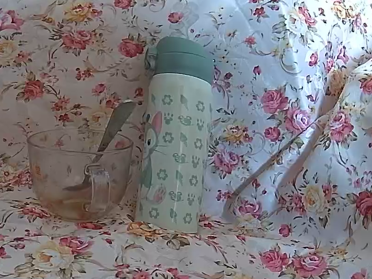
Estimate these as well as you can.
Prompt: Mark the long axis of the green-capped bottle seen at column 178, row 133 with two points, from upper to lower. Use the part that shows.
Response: column 184, row 37 and column 164, row 229

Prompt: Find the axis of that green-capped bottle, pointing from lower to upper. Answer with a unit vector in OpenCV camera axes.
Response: [0.14, -0.98, 0.13]

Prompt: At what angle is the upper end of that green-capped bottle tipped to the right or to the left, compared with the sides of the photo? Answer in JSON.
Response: {"direction": "right", "degrees": 6}

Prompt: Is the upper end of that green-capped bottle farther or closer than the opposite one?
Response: Farther

